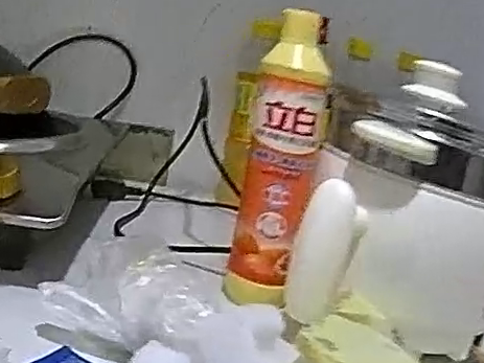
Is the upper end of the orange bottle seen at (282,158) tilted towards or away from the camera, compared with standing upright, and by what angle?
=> 2 degrees away
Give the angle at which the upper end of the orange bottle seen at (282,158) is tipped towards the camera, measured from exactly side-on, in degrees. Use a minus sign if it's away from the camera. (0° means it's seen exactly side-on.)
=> 7
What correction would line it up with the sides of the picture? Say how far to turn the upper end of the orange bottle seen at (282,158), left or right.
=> turn it 12 degrees left
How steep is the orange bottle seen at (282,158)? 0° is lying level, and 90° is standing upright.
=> 87 degrees
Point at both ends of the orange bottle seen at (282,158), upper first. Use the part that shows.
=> (308,10) and (248,305)
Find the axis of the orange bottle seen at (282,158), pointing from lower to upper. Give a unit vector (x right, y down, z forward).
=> [0.22, -0.96, -0.17]
